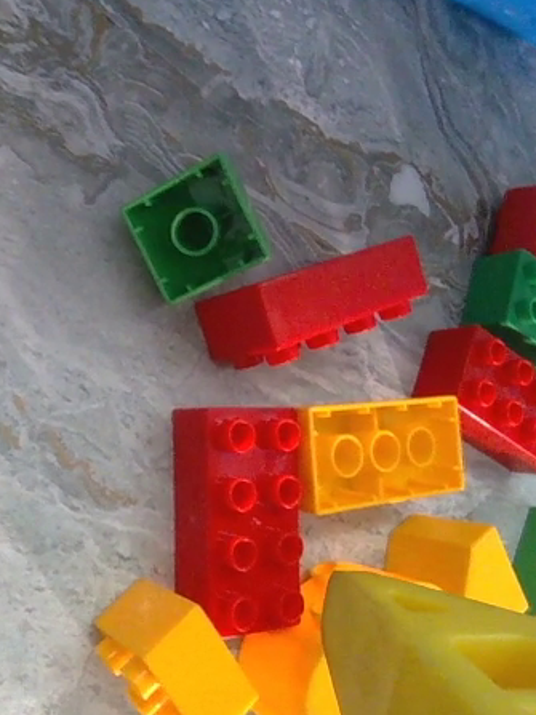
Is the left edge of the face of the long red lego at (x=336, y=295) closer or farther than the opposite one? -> Closer.
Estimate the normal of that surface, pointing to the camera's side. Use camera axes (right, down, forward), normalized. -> x=0.62, y=-0.09, z=-0.78
